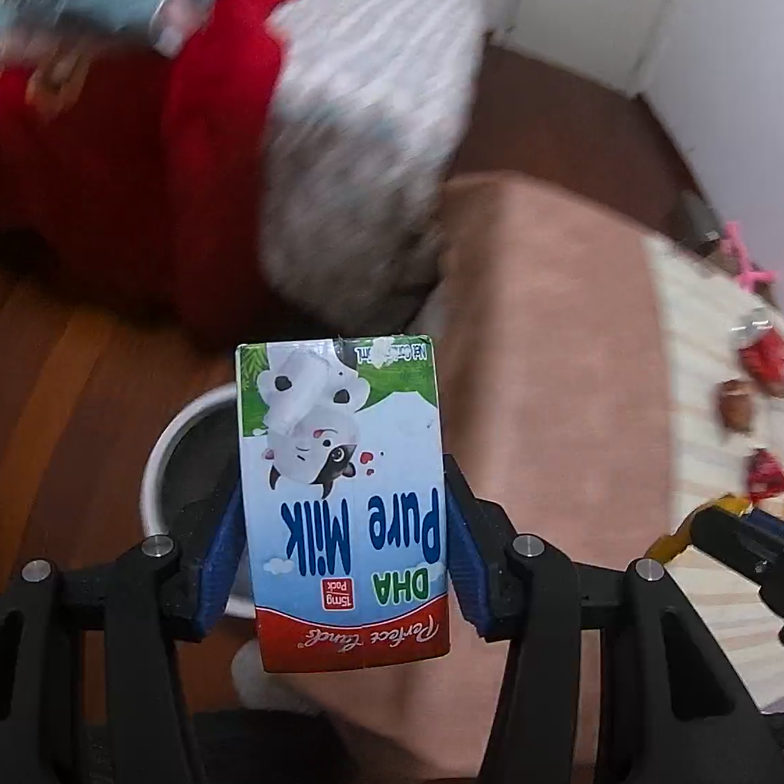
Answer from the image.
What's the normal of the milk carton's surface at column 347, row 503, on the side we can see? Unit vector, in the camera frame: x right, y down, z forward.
x=0.18, y=-0.14, z=-0.97
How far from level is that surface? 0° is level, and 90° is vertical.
15 deg.
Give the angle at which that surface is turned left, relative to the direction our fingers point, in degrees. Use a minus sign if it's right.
-3
